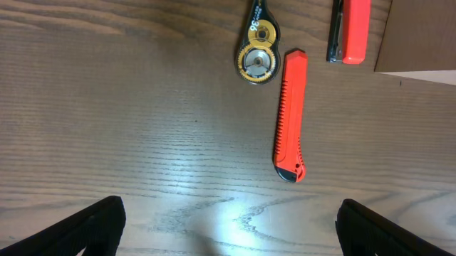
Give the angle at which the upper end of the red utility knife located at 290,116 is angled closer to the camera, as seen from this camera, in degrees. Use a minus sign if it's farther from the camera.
6

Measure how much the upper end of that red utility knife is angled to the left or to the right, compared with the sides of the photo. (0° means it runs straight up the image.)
4° to the right

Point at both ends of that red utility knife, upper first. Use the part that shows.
295,50 and 285,181

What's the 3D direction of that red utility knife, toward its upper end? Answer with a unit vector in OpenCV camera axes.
x=0.04, y=-0.99, z=-0.15

